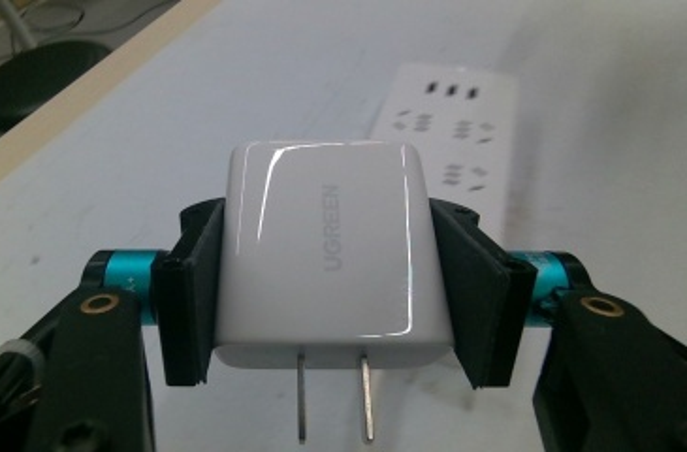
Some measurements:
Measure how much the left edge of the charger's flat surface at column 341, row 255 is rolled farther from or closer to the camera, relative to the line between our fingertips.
Farther by 1°.
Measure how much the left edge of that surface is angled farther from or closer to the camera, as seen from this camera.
Closer by 6°.
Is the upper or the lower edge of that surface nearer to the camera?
Lower.
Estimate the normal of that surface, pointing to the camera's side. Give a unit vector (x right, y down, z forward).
x=0.10, y=-0.48, z=-0.87
